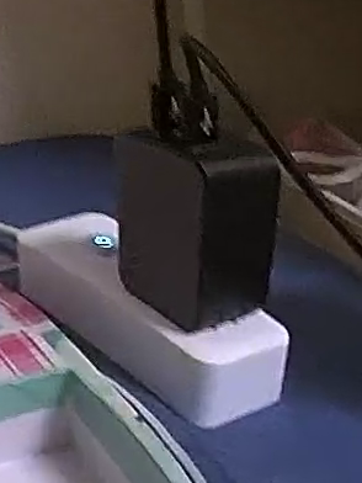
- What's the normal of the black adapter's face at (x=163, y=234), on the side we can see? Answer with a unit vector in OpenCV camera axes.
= x=-0.69, y=0.26, z=-0.68
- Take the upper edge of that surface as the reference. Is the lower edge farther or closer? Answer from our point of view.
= farther
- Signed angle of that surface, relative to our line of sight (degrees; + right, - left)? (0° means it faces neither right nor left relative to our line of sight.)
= -46
